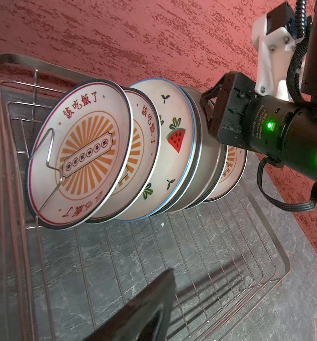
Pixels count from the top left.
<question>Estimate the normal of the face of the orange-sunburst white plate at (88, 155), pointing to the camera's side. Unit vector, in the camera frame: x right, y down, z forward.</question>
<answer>(-0.70, -0.21, -0.68)</answer>
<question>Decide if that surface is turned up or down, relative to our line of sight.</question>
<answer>Up.</answer>
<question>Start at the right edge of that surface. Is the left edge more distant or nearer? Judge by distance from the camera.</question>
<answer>More distant.</answer>
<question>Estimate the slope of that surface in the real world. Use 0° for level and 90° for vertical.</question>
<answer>69°.</answer>
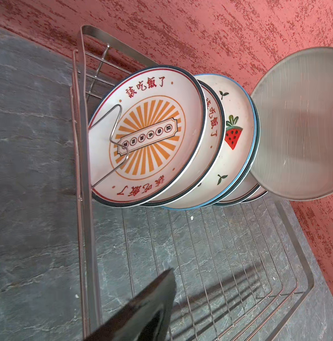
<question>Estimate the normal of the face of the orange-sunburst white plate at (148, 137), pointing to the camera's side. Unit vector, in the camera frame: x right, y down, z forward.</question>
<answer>(-0.62, -0.29, -0.73)</answer>
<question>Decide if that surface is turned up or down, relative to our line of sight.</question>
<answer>Up.</answer>
